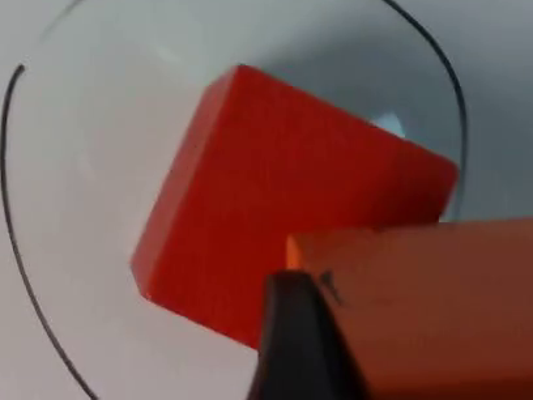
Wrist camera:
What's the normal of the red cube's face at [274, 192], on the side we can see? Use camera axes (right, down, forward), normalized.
[0.19, 0.02, -0.98]
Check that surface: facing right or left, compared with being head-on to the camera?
right
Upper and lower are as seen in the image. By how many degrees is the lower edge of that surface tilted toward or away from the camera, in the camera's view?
1° away
